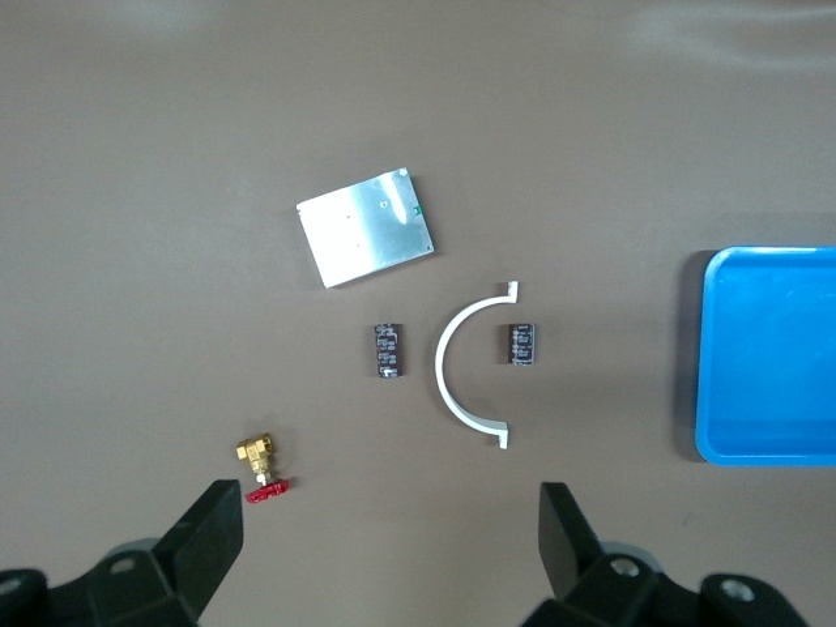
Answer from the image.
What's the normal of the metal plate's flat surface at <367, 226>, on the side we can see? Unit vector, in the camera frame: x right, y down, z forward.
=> (0.01, 0.10, -1.00)
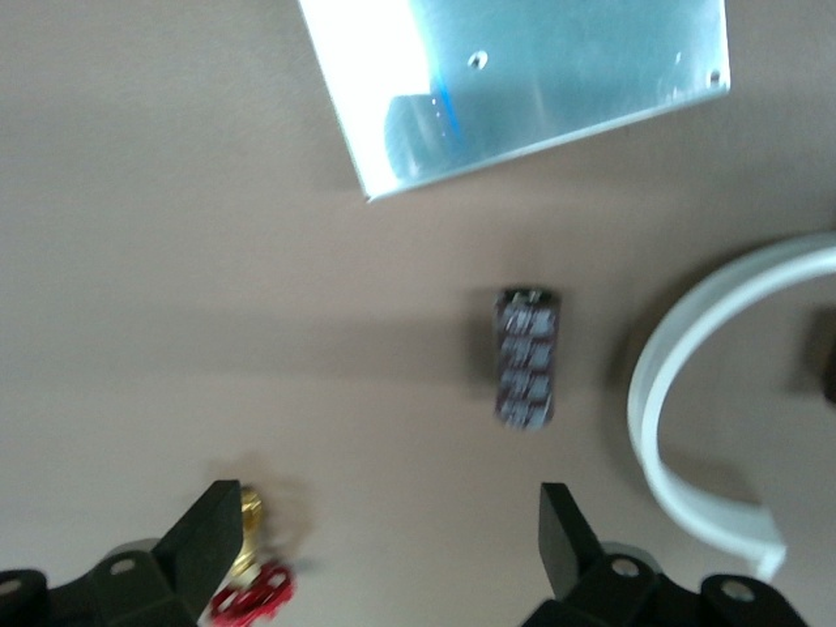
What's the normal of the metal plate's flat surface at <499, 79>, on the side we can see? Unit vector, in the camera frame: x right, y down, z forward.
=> (-0.09, 0.40, -0.91)
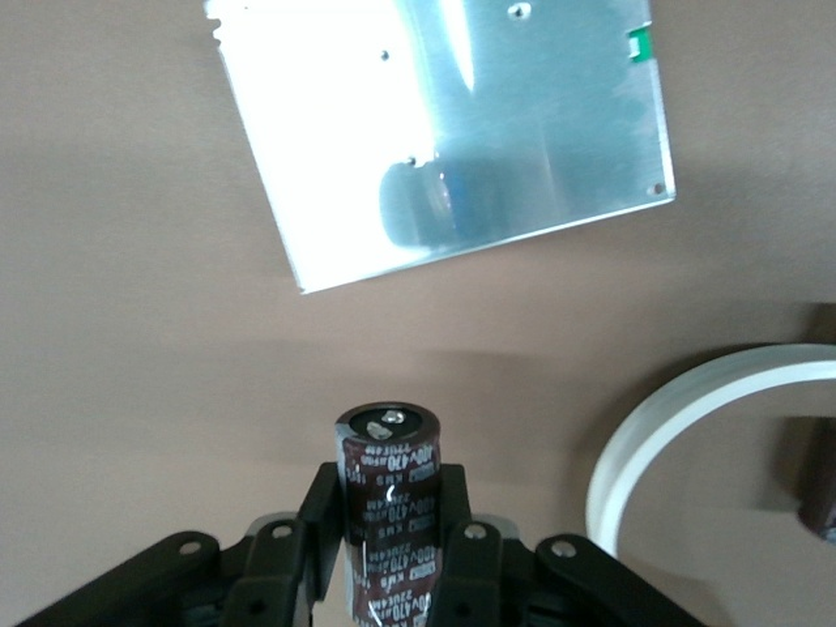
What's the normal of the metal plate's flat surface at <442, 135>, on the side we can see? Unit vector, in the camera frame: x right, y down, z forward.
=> (-0.10, 0.29, -0.95)
